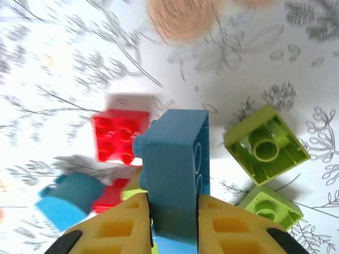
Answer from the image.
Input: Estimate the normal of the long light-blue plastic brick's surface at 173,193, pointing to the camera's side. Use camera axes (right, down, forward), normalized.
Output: (-0.25, 0.39, -0.89)
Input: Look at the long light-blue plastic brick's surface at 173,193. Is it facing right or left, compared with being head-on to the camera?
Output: Left.
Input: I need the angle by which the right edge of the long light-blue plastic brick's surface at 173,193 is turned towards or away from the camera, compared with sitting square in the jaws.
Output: 14 degrees towards.
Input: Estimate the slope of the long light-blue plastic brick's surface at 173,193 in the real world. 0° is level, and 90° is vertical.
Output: 5 degrees.
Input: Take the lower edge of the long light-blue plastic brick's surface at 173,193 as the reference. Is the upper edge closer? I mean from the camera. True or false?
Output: True.
